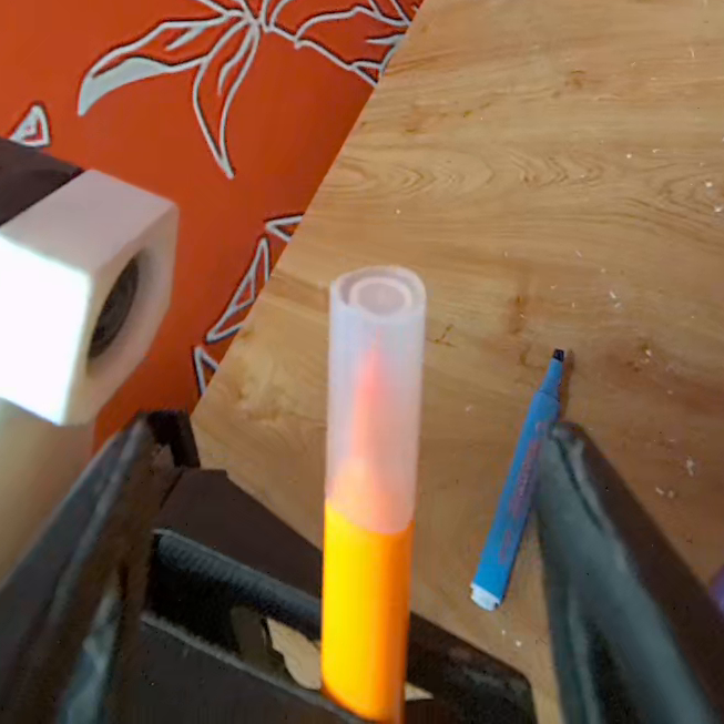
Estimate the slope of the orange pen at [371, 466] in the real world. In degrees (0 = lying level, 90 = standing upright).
43 degrees
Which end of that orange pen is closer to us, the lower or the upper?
Upper
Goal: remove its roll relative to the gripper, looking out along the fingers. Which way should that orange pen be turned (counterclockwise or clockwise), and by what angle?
Turn it 2 degrees CCW
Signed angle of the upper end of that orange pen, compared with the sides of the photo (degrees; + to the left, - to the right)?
-3
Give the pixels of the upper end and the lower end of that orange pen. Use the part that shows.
[379, 266] and [359, 719]
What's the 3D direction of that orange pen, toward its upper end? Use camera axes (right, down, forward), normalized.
(0.04, -0.82, -0.56)
